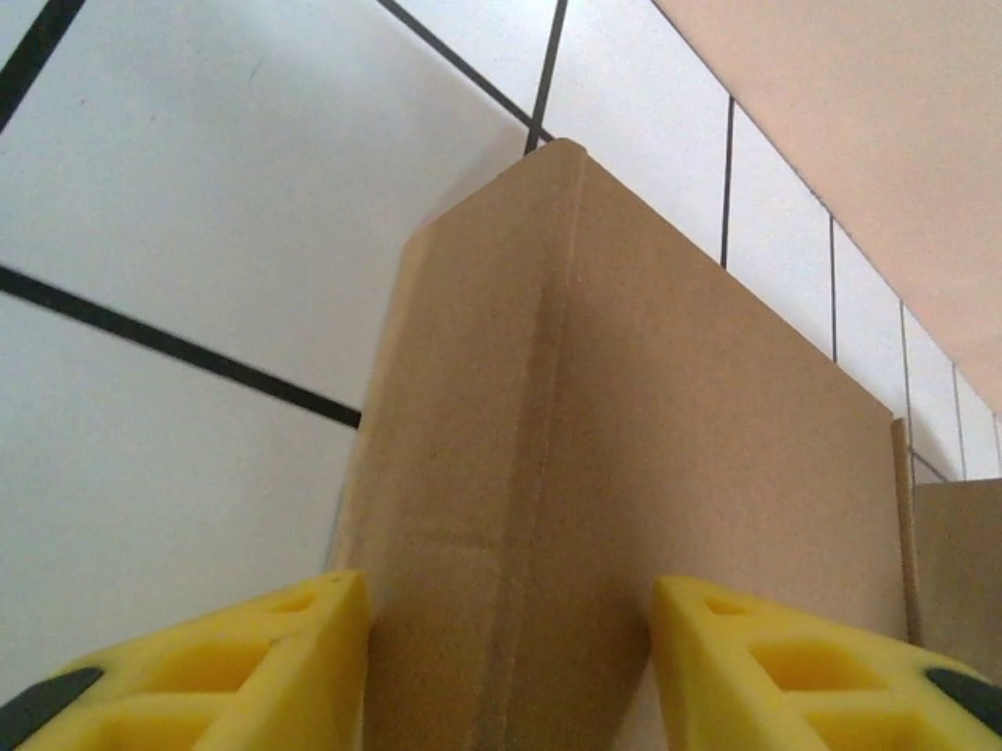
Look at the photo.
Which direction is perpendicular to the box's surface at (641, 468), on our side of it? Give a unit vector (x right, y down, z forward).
(0.66, -0.18, -0.73)
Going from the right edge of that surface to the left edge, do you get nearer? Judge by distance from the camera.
Yes.
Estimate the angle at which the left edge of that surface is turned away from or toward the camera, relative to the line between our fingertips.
41 deg toward.
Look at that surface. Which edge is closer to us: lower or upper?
Lower.
